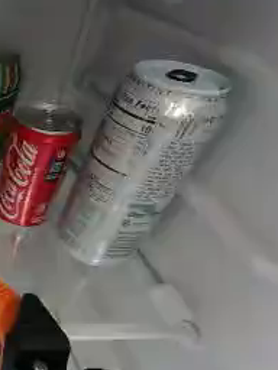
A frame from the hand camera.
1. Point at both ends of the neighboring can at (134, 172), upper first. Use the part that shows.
(193, 65) and (84, 262)
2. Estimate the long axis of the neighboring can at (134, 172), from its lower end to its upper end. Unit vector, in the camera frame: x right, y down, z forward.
x=0.38, y=-0.81, z=-0.44
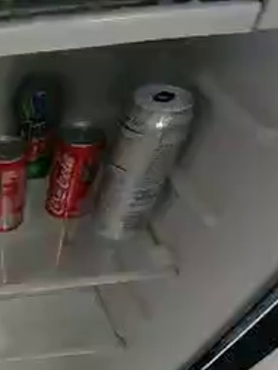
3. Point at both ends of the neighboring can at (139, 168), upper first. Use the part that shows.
(171, 85) and (111, 237)
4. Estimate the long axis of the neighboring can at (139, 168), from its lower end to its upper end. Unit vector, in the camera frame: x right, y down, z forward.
x=0.27, y=-0.85, z=-0.46
